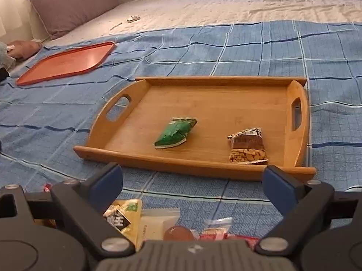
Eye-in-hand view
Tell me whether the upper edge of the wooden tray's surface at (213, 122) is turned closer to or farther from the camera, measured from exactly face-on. farther
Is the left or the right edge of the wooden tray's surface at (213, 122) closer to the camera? right
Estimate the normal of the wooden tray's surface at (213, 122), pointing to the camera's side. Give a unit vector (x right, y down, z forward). x=-0.19, y=-0.76, z=-0.62
